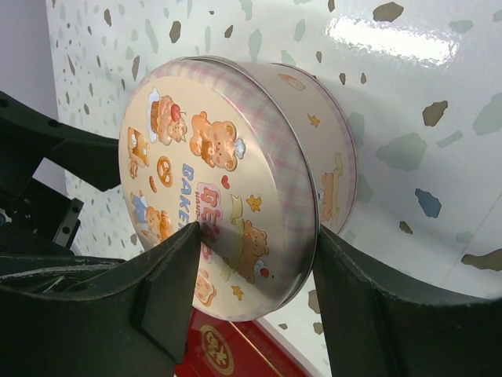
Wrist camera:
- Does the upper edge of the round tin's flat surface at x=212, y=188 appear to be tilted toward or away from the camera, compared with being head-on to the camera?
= Toward the camera.
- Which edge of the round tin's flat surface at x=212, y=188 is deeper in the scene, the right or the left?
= The left edge.
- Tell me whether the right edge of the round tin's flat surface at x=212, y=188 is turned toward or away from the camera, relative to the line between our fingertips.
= Toward the camera.
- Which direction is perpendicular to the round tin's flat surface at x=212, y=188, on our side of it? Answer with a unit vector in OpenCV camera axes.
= x=-0.63, y=0.26, z=-0.73
